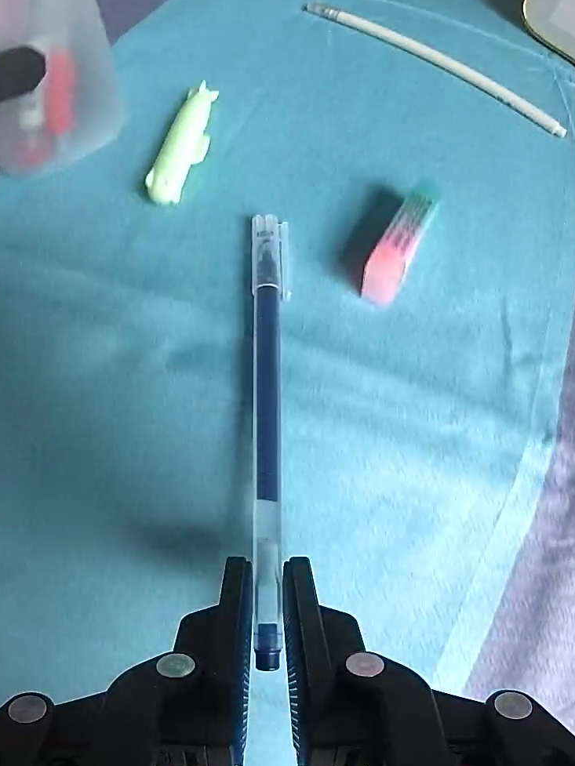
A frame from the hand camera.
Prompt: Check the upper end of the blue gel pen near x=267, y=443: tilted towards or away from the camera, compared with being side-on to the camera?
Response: away from the camera

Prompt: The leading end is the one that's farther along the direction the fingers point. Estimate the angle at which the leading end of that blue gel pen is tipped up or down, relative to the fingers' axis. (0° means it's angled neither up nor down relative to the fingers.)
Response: up by 65°

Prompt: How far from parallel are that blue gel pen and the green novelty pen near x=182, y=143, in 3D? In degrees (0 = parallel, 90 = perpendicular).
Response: 10°

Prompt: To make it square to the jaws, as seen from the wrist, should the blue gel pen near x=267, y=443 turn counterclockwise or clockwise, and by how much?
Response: 0°

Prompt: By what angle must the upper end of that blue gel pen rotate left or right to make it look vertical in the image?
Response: 0°

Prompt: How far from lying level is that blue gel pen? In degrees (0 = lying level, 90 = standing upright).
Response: 1°

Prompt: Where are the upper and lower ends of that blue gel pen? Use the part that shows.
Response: x=268, y=215 and x=266, y=671

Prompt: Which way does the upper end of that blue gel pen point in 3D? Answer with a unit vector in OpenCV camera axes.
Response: [-0.01, -0.95, 0.30]

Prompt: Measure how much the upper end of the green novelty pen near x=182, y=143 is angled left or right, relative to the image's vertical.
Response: right by 23°

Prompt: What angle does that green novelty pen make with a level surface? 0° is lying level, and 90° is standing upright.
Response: 0°

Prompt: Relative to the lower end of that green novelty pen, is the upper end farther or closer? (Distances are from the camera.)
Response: farther

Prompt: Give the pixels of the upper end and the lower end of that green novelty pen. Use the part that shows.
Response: x=209, y=83 and x=157, y=204

